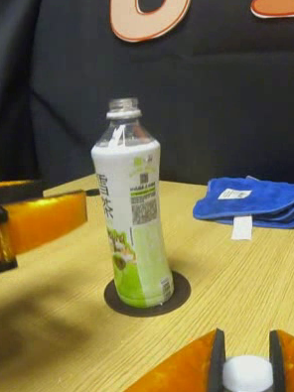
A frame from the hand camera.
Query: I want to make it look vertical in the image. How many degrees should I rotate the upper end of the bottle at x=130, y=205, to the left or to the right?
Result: turn it to the right by 8°
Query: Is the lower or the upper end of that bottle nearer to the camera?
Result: the upper end
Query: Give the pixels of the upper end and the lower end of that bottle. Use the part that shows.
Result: x=121, y=99 and x=150, y=311
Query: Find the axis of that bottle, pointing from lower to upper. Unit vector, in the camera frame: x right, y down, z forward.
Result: [-0.10, -0.96, -0.27]
